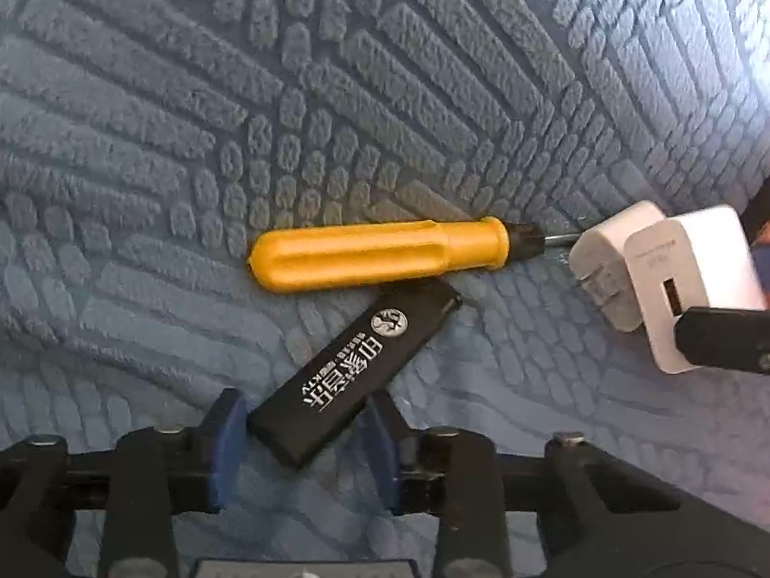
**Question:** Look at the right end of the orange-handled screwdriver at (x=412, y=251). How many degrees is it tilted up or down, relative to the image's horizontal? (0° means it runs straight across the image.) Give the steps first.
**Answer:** Ends: right (x=576, y=235); left (x=248, y=268)
Result: up by 6 deg

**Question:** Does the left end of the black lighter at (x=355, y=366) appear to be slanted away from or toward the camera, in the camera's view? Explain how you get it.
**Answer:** Ends: left (x=266, y=452); right (x=442, y=277)
Axis, right to left (right, down, forward): x=-0.61, y=0.57, z=-0.55
Result: toward the camera

